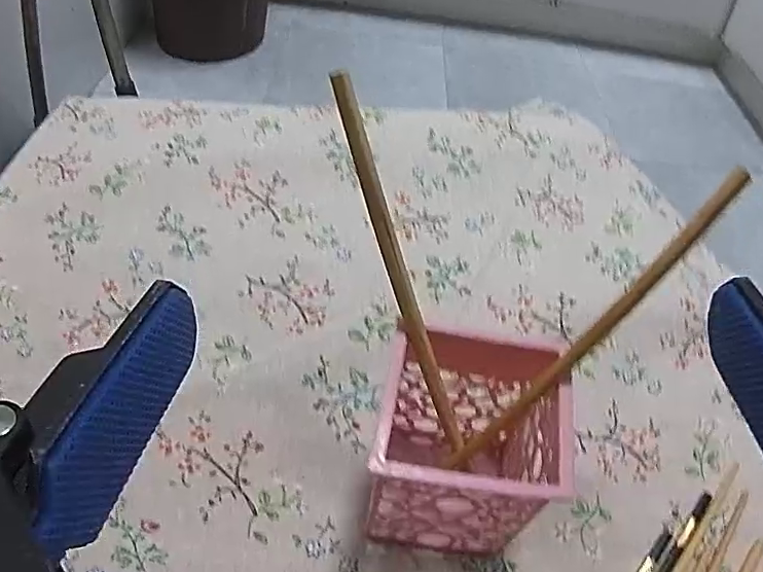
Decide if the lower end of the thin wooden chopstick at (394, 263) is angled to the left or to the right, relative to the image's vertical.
To the right
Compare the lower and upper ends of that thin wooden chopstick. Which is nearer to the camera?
The upper end
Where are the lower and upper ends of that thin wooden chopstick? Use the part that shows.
(458, 453) and (337, 70)
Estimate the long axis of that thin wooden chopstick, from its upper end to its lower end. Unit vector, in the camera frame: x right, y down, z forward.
(0.29, 0.91, 0.29)
